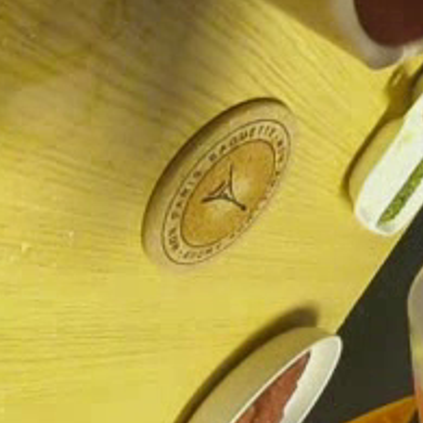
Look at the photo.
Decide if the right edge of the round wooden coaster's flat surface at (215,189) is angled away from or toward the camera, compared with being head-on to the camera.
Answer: Away.
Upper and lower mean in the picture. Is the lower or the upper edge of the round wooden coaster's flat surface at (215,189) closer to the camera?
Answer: Upper.
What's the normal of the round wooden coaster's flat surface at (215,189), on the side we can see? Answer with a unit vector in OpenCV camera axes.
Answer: [0.72, 0.45, -0.53]
